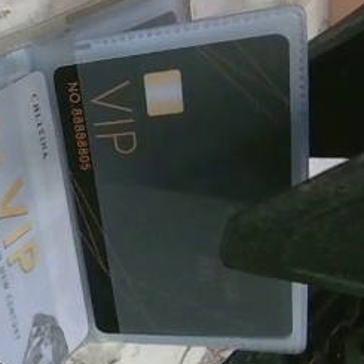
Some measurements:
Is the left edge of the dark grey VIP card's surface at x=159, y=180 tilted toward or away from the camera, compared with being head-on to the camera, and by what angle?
13° away from the camera

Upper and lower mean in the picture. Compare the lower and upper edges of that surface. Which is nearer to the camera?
the upper edge

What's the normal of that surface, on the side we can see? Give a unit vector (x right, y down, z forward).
[-0.18, 0.40, -0.90]

